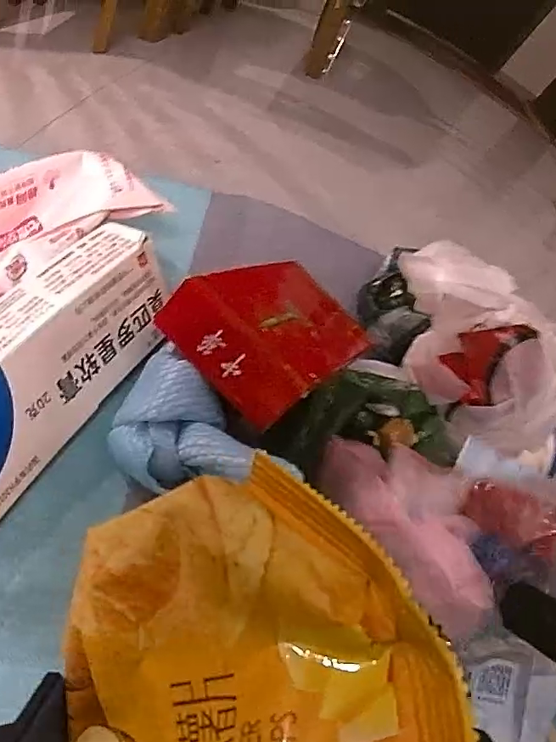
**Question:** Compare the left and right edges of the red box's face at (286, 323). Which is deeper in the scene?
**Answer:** The right edge

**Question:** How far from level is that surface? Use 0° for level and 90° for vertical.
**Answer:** 18°

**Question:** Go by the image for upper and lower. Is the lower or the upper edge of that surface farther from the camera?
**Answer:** The upper edge

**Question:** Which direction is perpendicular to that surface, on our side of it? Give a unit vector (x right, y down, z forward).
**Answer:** x=0.55, y=-0.67, z=-0.50

